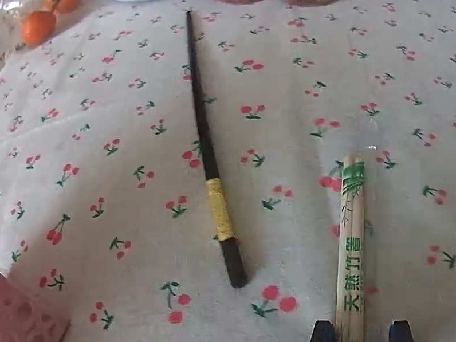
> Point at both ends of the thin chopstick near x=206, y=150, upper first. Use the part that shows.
x=188, y=11 and x=240, y=287
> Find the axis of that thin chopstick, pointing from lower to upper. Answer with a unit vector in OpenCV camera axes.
(-0.19, -0.72, 0.67)
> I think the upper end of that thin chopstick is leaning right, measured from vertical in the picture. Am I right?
no
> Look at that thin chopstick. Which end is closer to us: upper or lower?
the lower end
